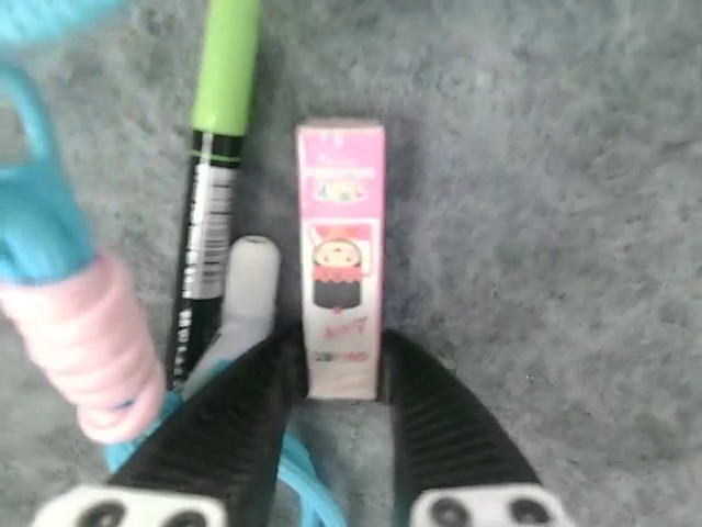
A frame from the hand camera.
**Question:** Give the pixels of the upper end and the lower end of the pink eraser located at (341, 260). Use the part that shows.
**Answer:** (340, 120) and (341, 399)

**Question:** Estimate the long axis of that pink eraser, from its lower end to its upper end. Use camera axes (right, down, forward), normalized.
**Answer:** [0.01, -0.91, -0.42]

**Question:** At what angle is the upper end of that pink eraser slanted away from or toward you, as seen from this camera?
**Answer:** 26 degrees toward

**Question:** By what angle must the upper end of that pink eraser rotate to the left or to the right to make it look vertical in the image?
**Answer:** 0 degrees

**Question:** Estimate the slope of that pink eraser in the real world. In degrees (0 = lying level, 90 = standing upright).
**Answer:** 6 degrees

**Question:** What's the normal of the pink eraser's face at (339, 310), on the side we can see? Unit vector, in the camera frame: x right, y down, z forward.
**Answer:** [-0.04, 0.45, -0.89]

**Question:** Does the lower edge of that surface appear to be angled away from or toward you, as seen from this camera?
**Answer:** away

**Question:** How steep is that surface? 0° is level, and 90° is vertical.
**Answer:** 9 degrees

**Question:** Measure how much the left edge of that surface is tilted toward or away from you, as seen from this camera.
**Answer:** 4 degrees away

